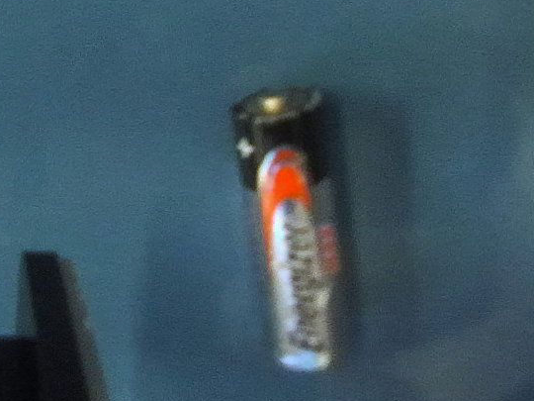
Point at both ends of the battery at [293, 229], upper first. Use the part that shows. [279, 88] and [307, 371]
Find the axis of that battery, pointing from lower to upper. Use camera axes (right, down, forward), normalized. x=-0.10, y=-0.91, z=-0.39
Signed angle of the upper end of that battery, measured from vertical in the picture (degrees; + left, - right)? 6
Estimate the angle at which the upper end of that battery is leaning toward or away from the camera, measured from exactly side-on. 25 degrees toward the camera.
